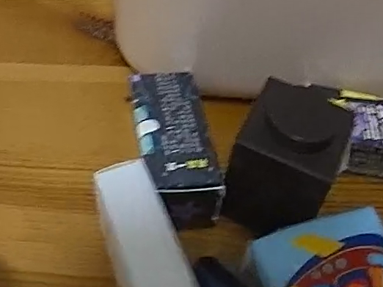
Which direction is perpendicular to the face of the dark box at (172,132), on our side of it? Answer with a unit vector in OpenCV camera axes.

(0.00, -0.62, -0.79)

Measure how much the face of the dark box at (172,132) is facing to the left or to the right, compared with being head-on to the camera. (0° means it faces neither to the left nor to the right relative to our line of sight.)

2 degrees left

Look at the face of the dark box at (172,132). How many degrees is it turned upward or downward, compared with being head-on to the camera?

39 degrees up

